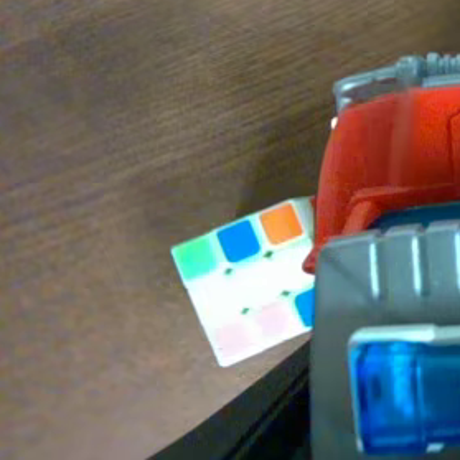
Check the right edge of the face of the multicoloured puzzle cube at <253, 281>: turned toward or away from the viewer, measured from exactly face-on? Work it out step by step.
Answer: Normal (right, down, forward): x=-0.42, y=0.09, z=-0.90
Result: toward
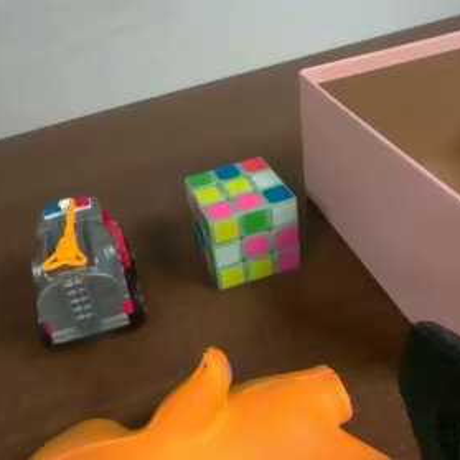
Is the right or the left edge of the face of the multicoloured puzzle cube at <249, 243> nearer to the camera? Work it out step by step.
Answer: Normal (right, down, forward): x=0.30, y=0.58, z=-0.76
Result: left
